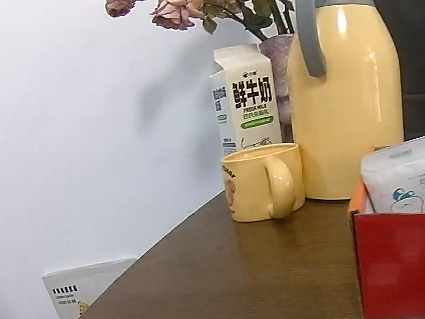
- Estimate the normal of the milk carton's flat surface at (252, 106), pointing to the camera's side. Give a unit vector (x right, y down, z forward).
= (0.29, 0.02, -0.96)
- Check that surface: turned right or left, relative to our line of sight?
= right
